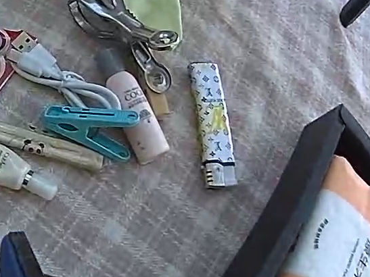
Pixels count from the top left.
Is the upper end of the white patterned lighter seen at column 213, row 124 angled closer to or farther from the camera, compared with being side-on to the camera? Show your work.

Ends: upper column 202, row 60; lower column 220, row 188
Axis, lower to upper (right, down, forward): [-0.11, -0.96, 0.24]
Result: farther from the camera

